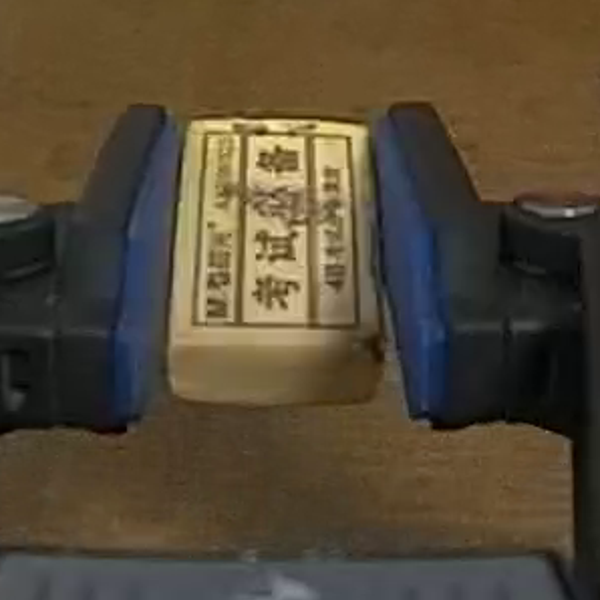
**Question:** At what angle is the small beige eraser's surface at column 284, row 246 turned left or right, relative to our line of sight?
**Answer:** 1 degree right

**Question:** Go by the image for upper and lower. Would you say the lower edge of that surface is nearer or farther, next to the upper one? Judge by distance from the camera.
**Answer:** nearer

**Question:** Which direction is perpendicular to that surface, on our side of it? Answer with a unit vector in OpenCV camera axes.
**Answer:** x=0.02, y=-0.47, z=-0.88

